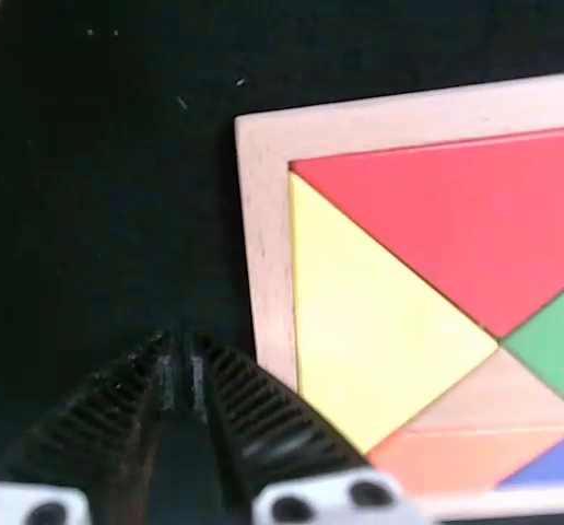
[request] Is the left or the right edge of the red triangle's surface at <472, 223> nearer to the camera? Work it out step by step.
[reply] Normal (right, down, forward): (0.09, 0.43, -0.90)
Result: The left edge
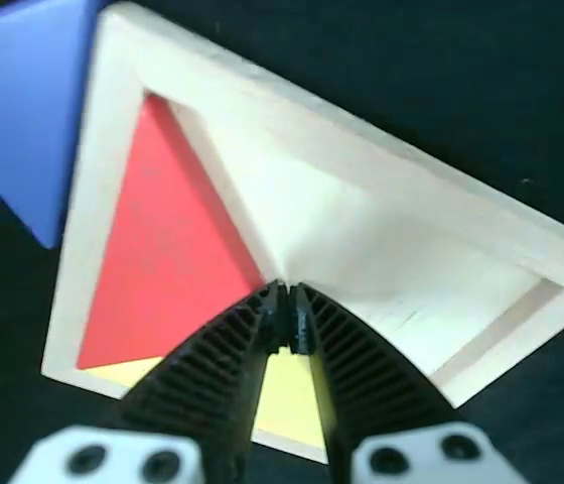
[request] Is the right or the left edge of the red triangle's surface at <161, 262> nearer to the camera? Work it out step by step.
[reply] Normal (right, down, forward): (-0.09, 0.67, -0.74)
Result: The right edge
